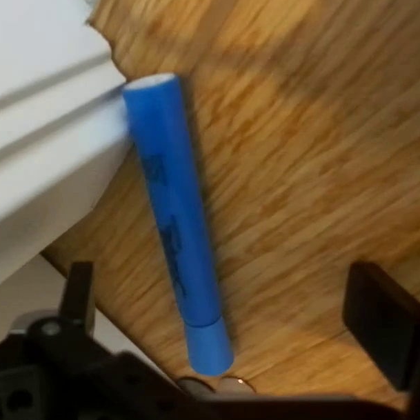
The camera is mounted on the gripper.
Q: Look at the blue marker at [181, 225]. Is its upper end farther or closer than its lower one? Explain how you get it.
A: Ends: upper [148, 76]; lower [215, 375]
Axis, lower to upper (right, down, forward): [-0.17, -0.88, -0.43]
Result: Closer
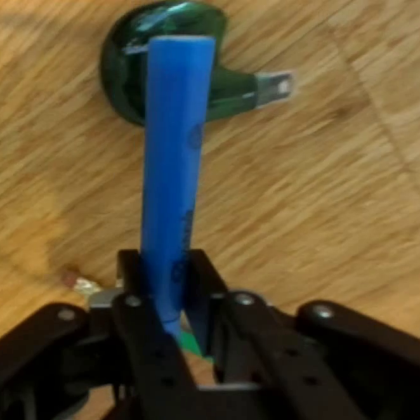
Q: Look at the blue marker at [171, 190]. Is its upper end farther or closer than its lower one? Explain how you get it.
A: Ends: upper [181, 35]; lower [161, 334]
Axis, lower to upper (right, down, forward): [0.09, -0.91, -0.40]
Result: Closer
